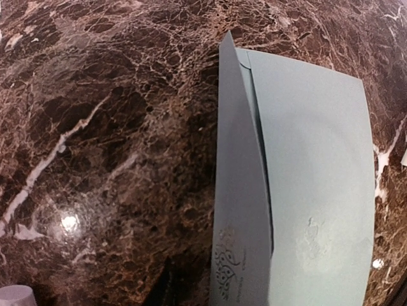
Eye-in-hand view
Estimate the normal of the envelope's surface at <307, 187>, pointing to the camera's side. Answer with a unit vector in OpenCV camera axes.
x=0.19, y=-0.19, z=-0.96
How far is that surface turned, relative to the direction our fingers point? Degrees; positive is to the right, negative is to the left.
13
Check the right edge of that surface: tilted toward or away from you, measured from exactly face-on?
Away from me.
